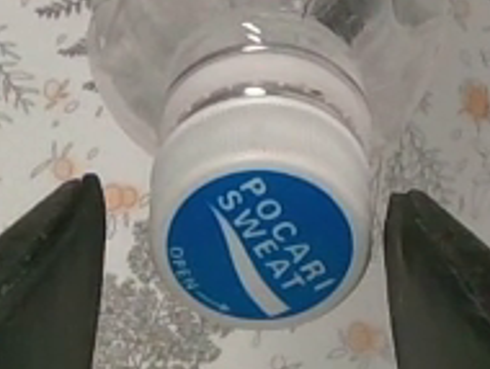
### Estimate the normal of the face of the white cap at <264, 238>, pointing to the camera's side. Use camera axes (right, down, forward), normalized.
(0.00, 0.54, -0.84)

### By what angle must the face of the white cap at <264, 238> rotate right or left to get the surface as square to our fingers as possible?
turn it 1 deg left

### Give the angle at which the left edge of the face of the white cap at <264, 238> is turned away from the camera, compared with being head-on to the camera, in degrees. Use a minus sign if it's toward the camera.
-1

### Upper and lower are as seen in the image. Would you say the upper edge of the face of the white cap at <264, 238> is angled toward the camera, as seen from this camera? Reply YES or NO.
YES

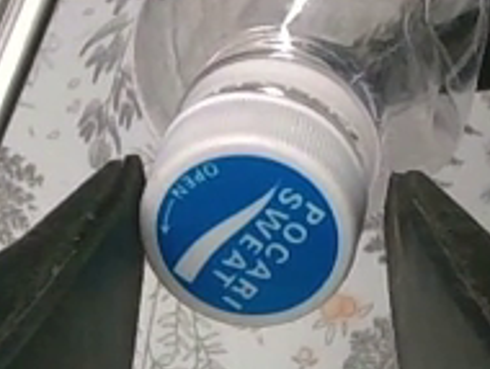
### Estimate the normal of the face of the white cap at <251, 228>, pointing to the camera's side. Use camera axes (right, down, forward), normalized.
(-0.12, 0.46, -0.88)

